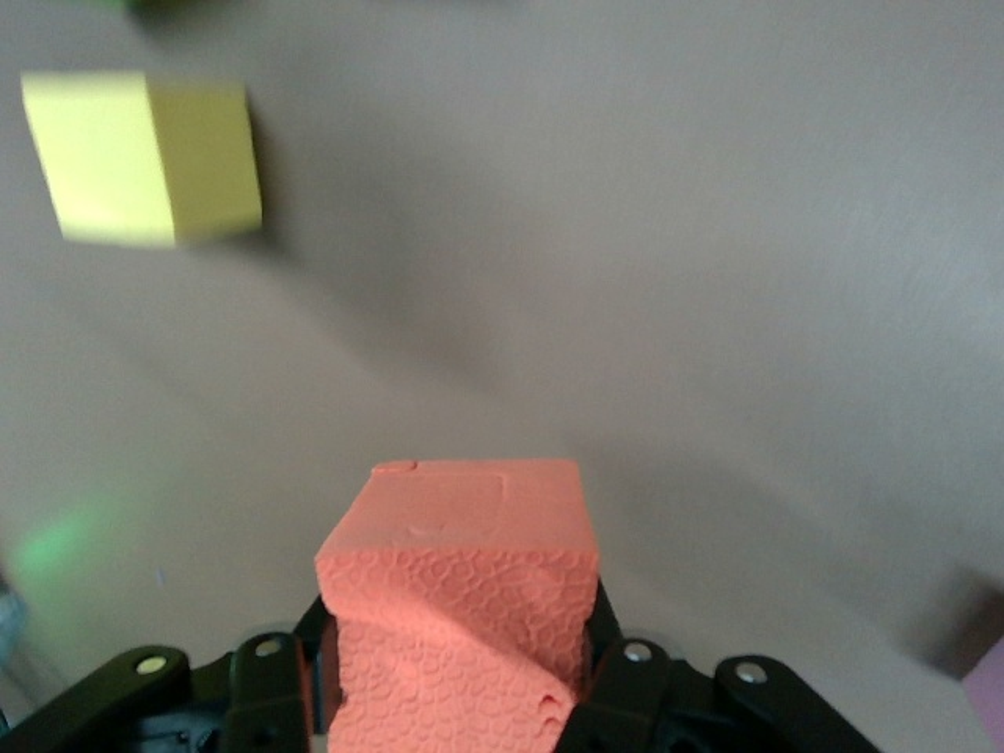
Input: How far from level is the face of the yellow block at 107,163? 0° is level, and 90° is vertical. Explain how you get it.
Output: Normal (right, down, forward): [-0.26, 0.39, -0.88]
Up: [-0.25, 0.39, -0.89]
Result: 1 deg
